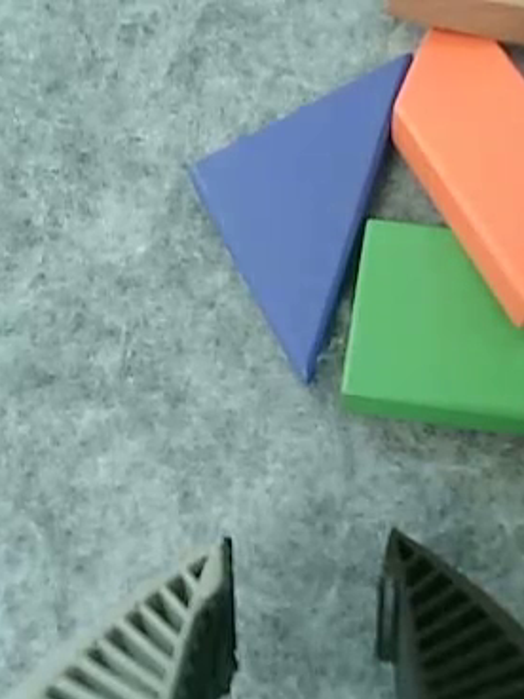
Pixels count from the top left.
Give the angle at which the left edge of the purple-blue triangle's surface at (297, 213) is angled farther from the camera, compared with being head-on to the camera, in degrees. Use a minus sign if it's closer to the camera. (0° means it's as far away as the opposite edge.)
4
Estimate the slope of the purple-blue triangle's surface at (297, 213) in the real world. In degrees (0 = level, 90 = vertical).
0°
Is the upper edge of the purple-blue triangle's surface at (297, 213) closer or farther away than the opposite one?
Farther away
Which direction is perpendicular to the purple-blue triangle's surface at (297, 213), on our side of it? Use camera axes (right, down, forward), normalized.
(-0.10, -0.31, -0.94)
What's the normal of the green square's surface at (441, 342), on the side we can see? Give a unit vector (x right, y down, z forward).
(-0.05, -0.38, -0.92)
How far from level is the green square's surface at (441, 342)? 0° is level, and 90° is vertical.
5°
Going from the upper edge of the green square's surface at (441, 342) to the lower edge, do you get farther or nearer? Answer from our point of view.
Nearer
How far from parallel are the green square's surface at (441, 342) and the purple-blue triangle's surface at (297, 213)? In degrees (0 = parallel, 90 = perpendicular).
5°
